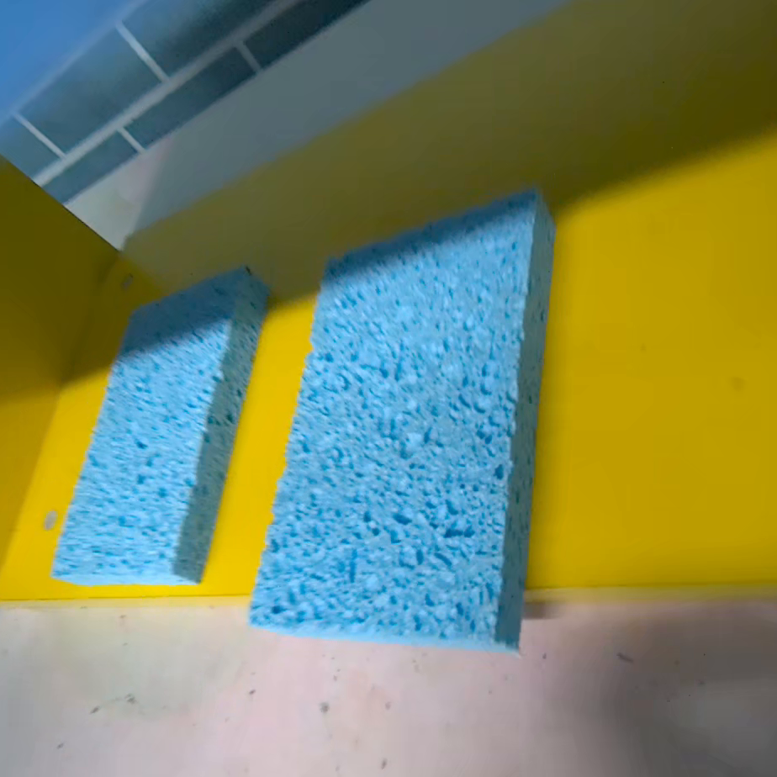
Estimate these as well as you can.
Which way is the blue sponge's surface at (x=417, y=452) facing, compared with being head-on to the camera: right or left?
left
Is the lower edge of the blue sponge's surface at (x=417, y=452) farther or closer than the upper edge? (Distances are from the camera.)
closer
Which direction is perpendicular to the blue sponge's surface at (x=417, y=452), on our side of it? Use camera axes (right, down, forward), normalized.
[-0.53, -0.49, -0.69]
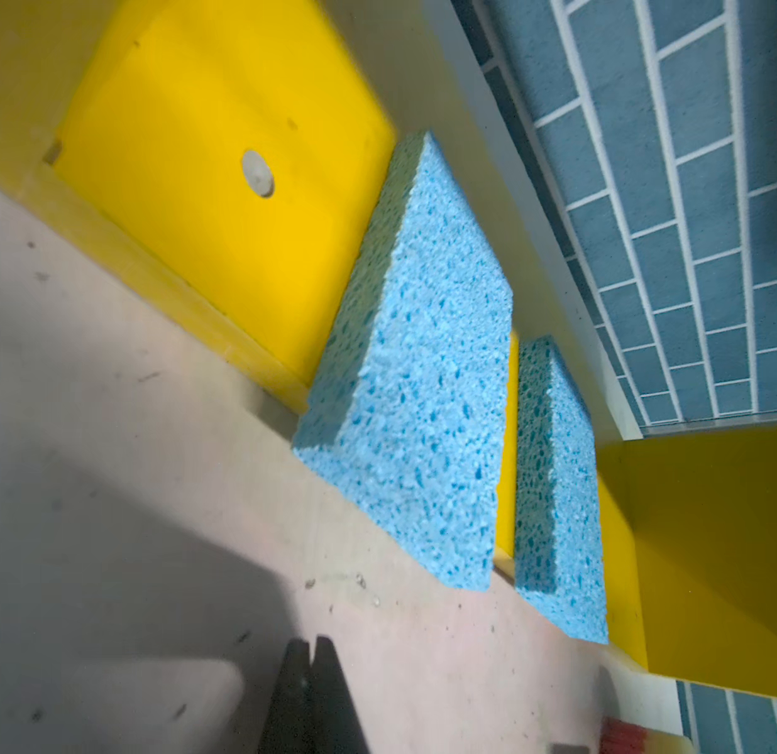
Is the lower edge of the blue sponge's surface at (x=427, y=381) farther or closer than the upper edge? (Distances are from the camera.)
closer
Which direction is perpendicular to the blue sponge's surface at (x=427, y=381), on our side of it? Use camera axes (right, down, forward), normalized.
[0.82, -0.21, -0.53]
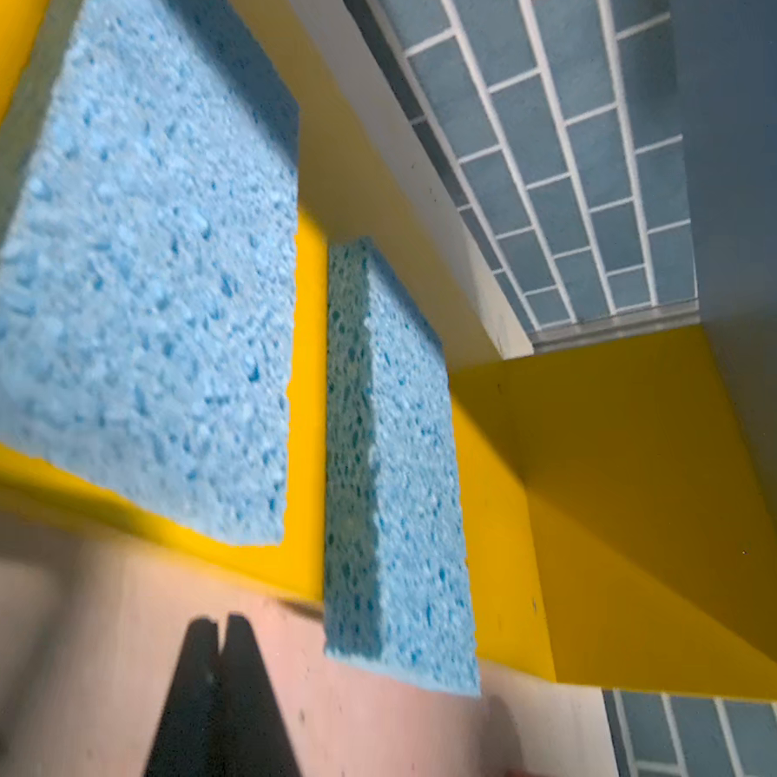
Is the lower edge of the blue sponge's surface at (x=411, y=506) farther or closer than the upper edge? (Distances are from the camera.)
closer
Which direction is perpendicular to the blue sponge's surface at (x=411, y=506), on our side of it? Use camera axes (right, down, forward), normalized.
[0.92, -0.18, -0.34]
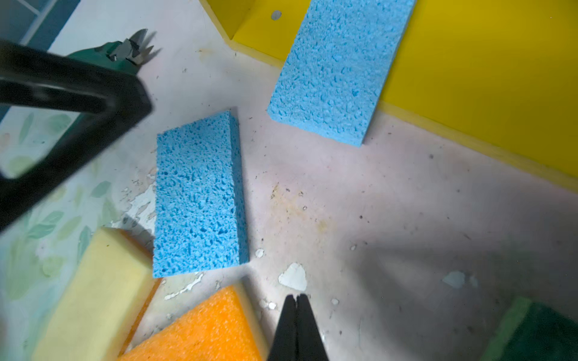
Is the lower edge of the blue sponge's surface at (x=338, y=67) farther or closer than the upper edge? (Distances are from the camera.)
closer
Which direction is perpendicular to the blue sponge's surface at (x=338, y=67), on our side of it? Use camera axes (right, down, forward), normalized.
[-0.22, -0.22, -0.95]
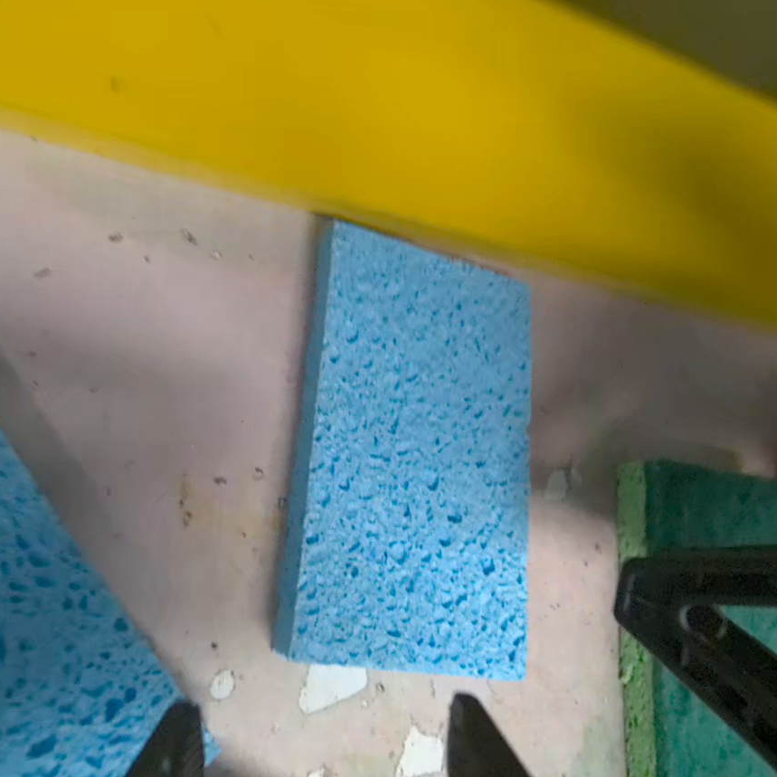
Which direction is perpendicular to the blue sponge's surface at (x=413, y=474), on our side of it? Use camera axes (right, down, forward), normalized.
[0.45, -0.20, -0.87]
